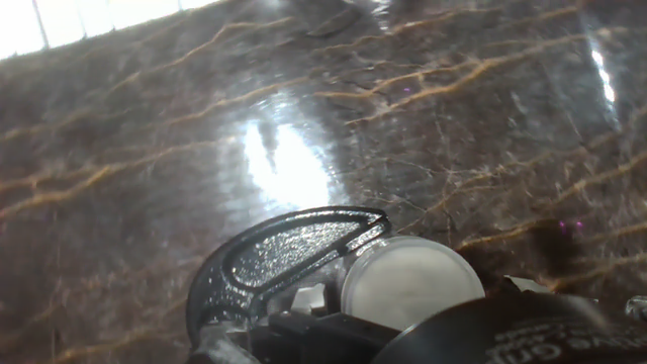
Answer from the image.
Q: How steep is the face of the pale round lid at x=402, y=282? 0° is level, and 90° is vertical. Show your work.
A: Normal (right, down, forward): [0.08, -0.01, -1.00]
Up: [0.00, -0.08, -1.00]
Result: 6°
